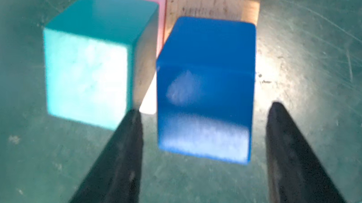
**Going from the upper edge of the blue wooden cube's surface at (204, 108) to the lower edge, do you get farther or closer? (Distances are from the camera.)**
farther

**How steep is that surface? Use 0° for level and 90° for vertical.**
4°

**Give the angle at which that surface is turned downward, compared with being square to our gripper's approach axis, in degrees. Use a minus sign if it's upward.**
-16

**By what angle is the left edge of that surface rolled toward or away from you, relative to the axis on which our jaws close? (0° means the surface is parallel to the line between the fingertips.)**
away by 10°

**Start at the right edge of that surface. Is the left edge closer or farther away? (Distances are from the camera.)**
farther away

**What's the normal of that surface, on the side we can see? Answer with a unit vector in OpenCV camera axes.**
x=-0.20, y=0.57, z=-0.80

